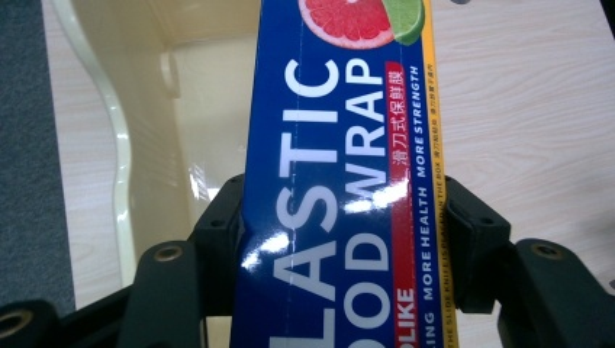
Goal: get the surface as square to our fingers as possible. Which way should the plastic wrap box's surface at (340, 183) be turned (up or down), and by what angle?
Turn it down by 33 degrees
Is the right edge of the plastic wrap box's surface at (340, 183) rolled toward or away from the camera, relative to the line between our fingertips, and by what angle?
Away by 2 degrees
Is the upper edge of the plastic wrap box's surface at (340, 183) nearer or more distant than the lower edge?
More distant
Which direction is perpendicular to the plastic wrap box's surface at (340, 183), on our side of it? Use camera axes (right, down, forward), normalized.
(0.03, -0.27, -0.96)
